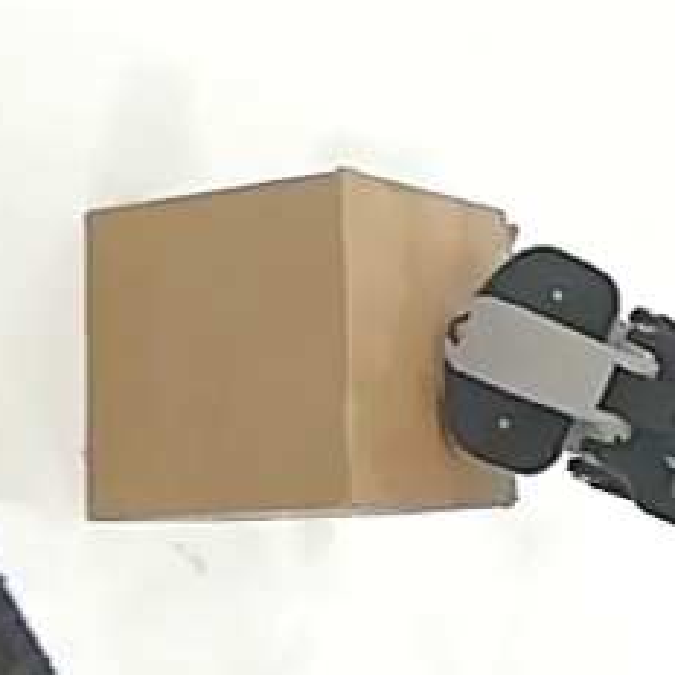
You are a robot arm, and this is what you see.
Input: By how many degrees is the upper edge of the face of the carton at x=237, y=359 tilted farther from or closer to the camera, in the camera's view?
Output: Farther by 4°
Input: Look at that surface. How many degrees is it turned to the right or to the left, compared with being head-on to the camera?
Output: Left by 38°
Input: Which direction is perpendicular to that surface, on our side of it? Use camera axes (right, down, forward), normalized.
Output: x=-0.55, y=-0.07, z=-0.83
